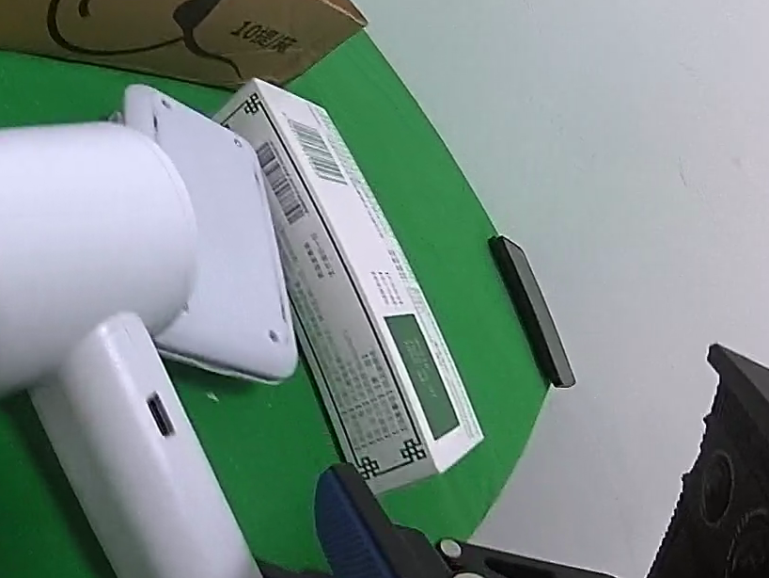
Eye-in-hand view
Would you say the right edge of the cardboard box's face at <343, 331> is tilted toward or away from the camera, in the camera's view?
toward the camera

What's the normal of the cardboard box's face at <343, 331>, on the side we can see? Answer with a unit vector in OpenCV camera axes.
x=-0.39, y=-0.01, z=-0.92

